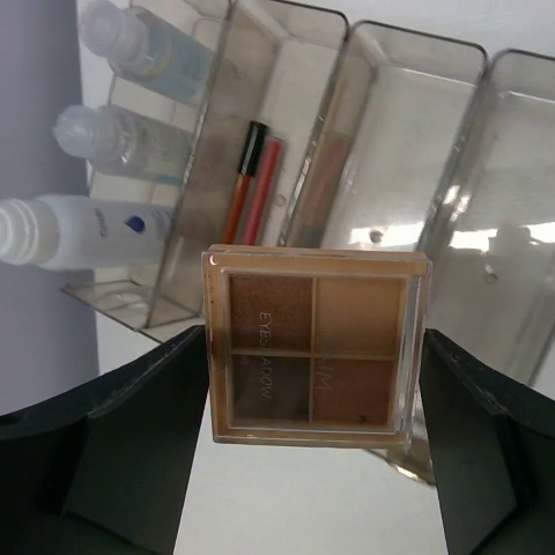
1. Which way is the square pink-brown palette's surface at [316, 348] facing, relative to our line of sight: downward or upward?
down
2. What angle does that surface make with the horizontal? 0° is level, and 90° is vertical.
24°
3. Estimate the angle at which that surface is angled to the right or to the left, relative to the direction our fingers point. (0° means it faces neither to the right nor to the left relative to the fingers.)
0°
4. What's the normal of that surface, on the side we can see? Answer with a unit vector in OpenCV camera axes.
(-0.12, 0.30, -0.95)
